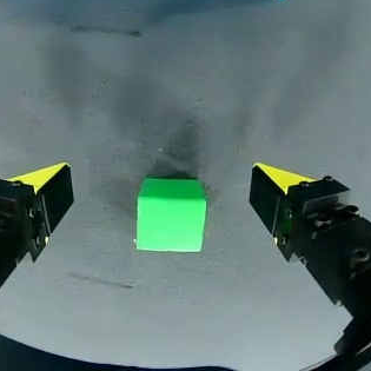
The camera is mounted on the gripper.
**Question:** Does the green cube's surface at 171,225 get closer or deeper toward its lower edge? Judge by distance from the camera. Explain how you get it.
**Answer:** Normal (right, down, forward): x=0.05, y=0.32, z=-0.95
Result: deeper

